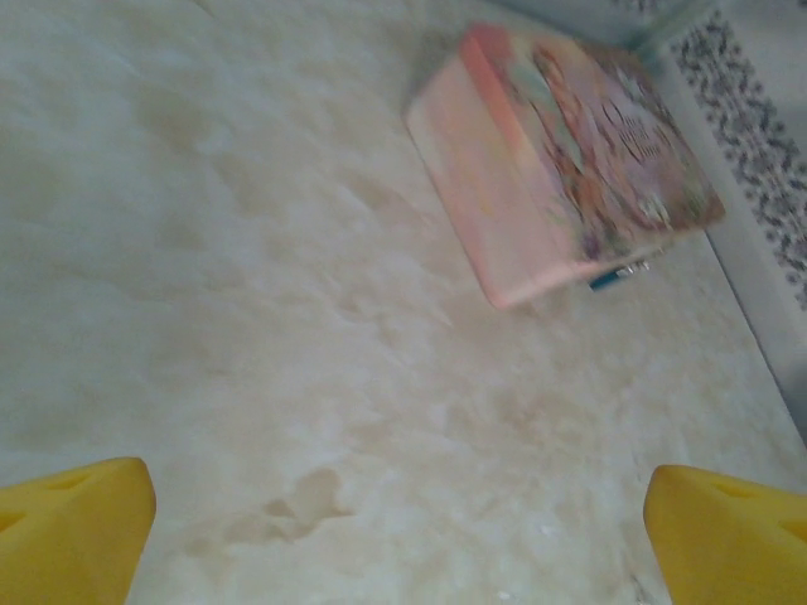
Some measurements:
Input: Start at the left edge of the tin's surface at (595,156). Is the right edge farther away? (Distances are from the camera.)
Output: Yes
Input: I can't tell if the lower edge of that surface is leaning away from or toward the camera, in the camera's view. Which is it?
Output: Toward the camera
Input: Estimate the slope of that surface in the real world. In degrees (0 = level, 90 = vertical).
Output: 0°
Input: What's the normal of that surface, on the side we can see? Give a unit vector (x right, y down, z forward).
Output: x=0.55, y=-0.36, z=-0.76
